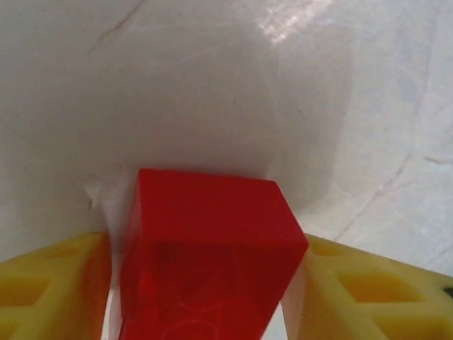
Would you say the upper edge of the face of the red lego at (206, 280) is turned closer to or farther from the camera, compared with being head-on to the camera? Closer
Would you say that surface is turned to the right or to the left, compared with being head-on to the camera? Right
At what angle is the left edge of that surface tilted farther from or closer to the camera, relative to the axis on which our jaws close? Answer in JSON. {"direction": "closer", "degrees": 7}
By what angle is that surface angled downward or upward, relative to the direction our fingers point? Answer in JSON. {"direction": "down", "degrees": 3}
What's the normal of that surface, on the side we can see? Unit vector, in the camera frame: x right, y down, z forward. x=0.21, y=0.61, z=-0.76
